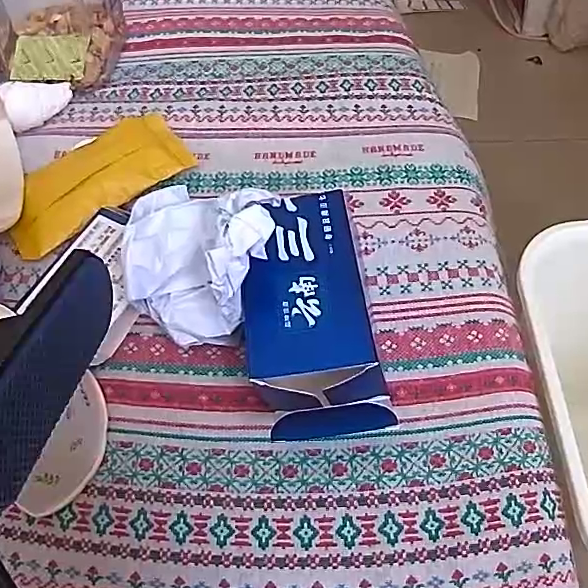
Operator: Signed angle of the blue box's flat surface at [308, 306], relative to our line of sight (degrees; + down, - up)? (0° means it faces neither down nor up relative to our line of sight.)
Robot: -32
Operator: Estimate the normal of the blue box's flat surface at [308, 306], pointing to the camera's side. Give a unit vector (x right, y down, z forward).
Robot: (-0.09, -0.55, -0.83)
